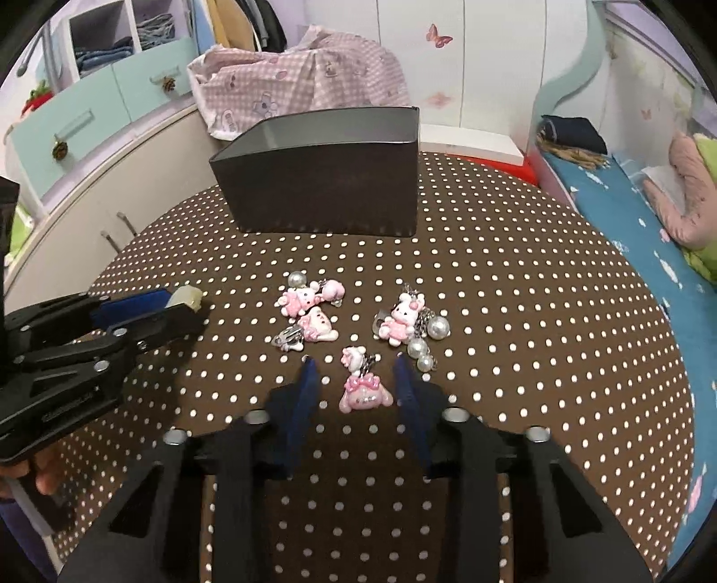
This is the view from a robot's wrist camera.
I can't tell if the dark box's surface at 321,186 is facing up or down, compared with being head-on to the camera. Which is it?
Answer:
Down
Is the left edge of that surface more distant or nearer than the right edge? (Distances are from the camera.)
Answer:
More distant
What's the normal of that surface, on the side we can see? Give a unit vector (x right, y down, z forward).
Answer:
x=-0.19, y=0.78, z=-0.59
